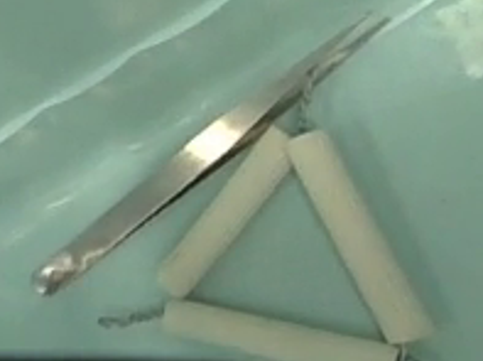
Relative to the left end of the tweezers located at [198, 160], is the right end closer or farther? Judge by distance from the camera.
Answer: Closer.
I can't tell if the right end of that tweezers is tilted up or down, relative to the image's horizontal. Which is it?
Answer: Up.
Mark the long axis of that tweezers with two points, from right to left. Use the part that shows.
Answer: [381, 14] and [36, 289]
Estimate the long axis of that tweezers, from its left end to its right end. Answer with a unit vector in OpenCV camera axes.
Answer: x=0.73, y=-0.65, z=-0.22
